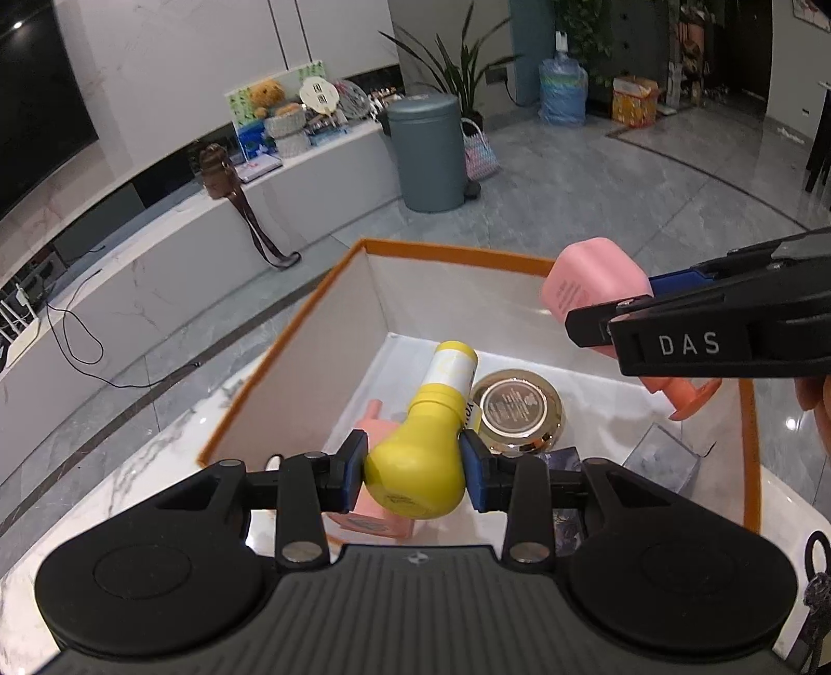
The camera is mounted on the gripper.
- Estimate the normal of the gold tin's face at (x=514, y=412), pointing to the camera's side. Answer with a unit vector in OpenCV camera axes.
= (-0.14, -0.66, -0.74)
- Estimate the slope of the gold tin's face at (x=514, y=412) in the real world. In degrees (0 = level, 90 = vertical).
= 1 deg
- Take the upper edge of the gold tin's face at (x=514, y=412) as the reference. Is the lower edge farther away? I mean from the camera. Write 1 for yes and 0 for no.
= 0
